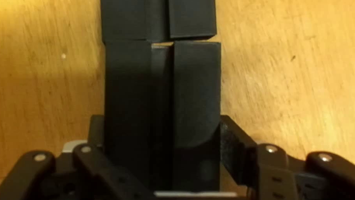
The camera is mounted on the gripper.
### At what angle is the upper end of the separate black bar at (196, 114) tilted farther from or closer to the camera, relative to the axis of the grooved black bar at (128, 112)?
Closer by 3 degrees.

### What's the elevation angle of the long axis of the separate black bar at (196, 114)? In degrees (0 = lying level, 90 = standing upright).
6 degrees.

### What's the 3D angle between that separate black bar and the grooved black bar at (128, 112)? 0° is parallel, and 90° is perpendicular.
3 degrees.

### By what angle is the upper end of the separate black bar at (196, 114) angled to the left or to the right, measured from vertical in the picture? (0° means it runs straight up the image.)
Left by 2 degrees.

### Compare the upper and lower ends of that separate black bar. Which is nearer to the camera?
Upper.

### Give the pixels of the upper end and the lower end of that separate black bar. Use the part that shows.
(194, 40) and (198, 191)

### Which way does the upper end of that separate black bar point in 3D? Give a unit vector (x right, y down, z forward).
x=-0.03, y=-0.99, z=-0.12

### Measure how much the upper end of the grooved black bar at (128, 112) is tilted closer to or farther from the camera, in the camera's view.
Closer by 7 degrees.

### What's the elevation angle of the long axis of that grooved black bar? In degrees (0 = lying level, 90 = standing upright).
3 degrees.

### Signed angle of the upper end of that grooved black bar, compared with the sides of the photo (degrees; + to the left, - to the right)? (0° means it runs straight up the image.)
1

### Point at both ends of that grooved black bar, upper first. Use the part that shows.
(126, 41) and (130, 186)

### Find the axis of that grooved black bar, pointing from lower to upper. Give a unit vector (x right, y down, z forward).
x=-0.01, y=-1.00, z=-0.07

